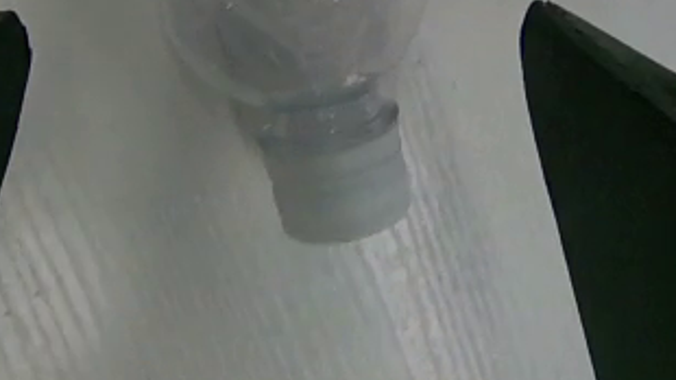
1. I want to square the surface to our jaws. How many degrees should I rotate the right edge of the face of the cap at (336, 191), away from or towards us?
turn it towards us by 8°
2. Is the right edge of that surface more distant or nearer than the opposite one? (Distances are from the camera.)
more distant
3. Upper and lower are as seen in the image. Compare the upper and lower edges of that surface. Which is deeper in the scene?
the lower edge
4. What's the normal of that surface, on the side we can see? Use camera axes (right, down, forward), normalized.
(0.17, 0.30, -0.94)
